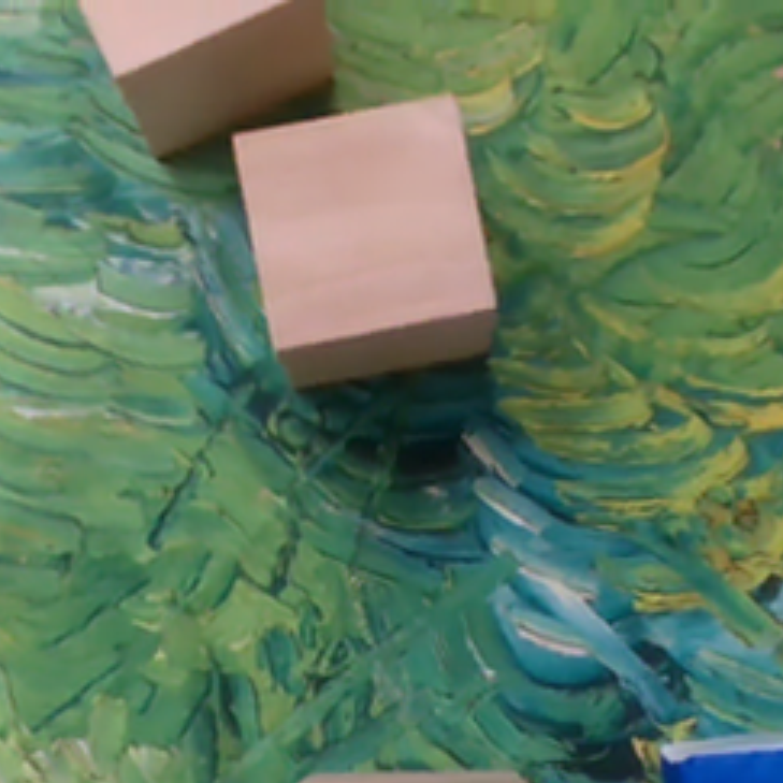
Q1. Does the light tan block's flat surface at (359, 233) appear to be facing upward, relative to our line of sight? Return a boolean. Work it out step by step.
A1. Normal (right, down, forward): [-0.01, -0.19, -0.98]
Result: true

